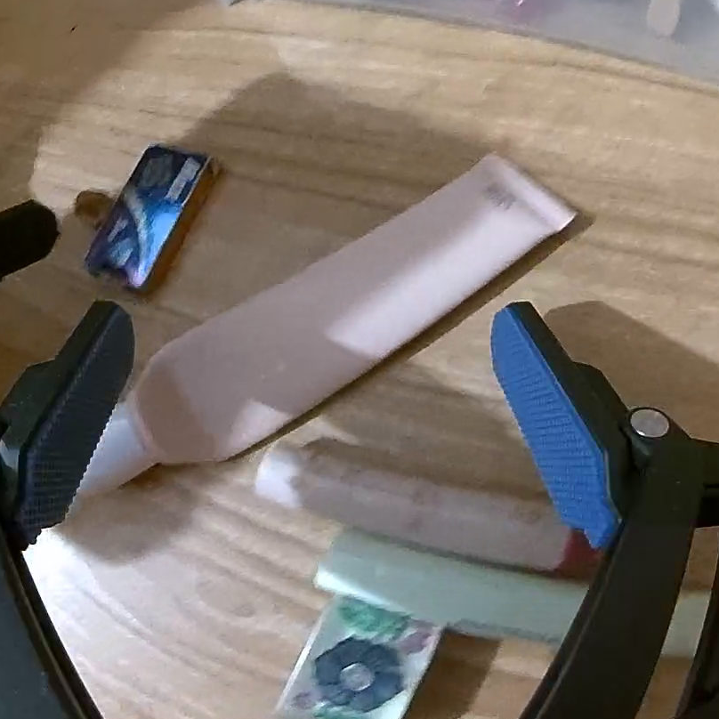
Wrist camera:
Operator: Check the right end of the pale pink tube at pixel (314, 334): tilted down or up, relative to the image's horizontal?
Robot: Up.
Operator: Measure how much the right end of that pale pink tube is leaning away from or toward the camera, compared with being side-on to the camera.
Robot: 2° away.
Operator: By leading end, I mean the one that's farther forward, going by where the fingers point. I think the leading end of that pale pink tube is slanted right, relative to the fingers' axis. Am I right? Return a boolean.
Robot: True
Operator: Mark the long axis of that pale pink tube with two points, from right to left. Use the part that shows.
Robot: (545, 171) and (70, 473)
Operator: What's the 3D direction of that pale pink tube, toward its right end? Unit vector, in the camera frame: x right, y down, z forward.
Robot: [0.83, -0.56, 0.08]
